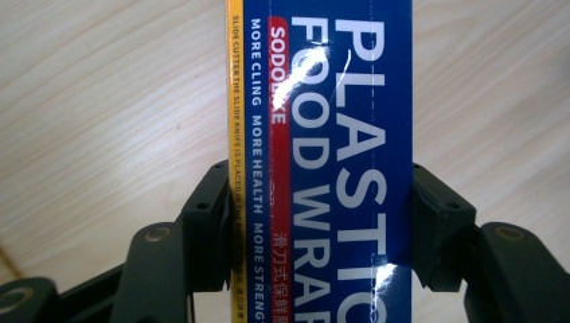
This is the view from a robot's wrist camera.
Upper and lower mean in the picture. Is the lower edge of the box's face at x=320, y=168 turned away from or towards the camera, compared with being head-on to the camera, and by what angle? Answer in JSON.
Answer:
{"direction": "away", "degrees": 4}
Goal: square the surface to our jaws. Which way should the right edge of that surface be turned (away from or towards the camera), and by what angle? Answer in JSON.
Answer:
{"turn": "towards", "degrees": 4}
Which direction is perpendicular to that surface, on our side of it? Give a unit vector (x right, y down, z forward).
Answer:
[0.06, 0.04, -1.00]
